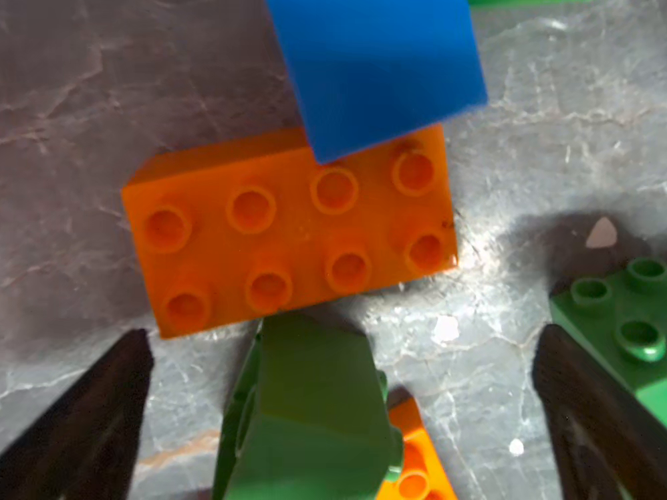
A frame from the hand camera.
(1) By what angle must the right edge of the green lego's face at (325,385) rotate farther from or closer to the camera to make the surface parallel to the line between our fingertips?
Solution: Turn it closer to the camera by 20°.
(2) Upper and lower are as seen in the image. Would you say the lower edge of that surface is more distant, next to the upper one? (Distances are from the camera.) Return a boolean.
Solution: False
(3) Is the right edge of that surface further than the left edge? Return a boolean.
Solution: True
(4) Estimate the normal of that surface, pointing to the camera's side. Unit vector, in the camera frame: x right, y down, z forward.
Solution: (0.33, -0.83, -0.46)
